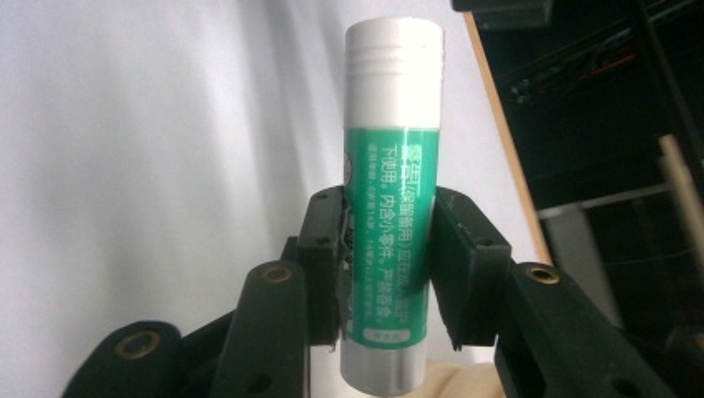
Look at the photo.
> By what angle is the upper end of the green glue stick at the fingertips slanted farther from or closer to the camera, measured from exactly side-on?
9° closer to the camera.
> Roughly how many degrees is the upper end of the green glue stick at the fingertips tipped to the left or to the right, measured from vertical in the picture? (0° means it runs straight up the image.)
2° to the right.
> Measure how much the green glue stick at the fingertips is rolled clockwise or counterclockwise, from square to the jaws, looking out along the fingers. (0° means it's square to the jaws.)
1° clockwise.
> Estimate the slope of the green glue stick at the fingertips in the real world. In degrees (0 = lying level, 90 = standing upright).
19°.
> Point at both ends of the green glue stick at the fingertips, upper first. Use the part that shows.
396,18 and 384,396
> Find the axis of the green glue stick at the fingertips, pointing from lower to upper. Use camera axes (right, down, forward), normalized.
(0.02, -0.99, -0.10)
